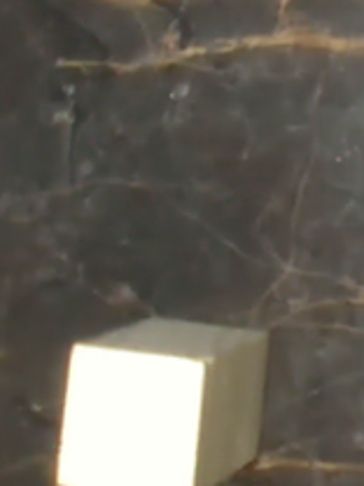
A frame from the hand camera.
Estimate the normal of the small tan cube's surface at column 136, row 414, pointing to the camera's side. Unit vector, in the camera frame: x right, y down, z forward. (-0.48, 0.09, -0.87)
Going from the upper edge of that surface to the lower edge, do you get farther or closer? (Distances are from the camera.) farther
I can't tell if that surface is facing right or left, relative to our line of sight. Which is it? left
